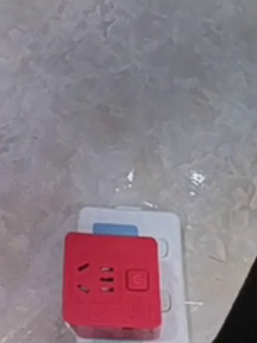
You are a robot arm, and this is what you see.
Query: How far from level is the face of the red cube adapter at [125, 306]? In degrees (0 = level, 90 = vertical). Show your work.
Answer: Normal (right, down, forward): [-0.02, -0.47, -0.88]
Up: [0.04, -0.46, -0.89]
Result: 3 deg.
